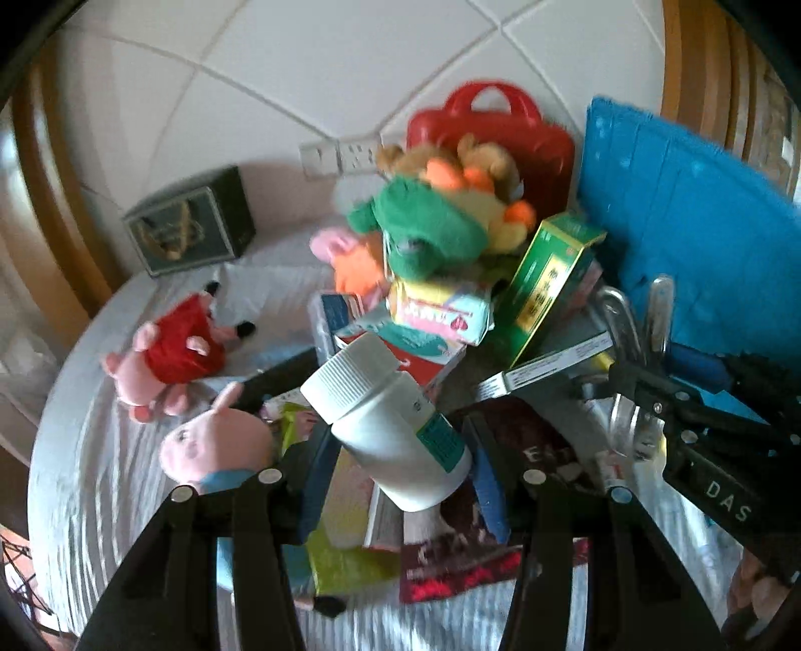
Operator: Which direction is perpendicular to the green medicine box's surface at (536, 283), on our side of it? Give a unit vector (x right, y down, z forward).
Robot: (-0.76, 0.09, -0.64)
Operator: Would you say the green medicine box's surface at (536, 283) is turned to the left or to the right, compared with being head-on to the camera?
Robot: Left.
